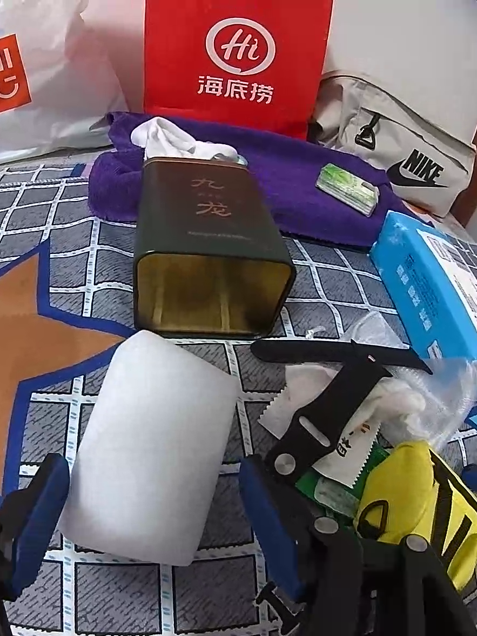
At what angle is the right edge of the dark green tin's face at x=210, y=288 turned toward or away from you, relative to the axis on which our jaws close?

toward by 1°

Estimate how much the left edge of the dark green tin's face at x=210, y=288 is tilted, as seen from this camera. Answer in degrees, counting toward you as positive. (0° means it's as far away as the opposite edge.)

7

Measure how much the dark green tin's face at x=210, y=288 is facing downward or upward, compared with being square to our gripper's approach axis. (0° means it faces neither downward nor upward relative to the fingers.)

down by 45°

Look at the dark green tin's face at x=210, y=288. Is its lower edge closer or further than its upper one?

further

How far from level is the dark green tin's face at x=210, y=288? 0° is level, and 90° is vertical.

89°

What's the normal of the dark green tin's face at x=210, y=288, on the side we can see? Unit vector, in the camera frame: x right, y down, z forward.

x=0.13, y=0.77, z=-0.63

